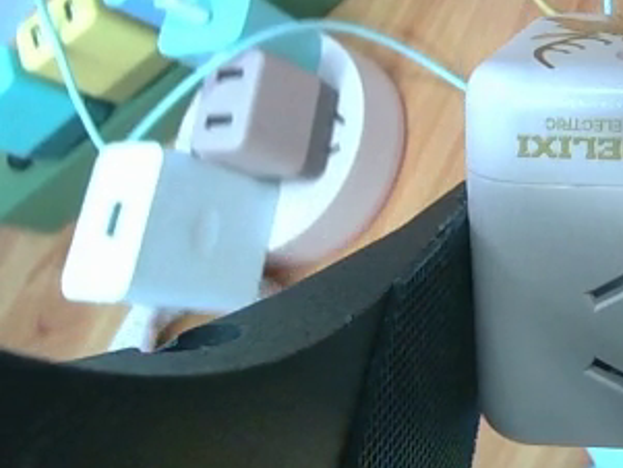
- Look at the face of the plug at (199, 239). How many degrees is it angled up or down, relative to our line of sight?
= 7 degrees down
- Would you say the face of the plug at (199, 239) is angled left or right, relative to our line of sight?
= Right
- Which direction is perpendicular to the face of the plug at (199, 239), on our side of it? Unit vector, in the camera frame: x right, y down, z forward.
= [0.72, 0.08, -0.69]
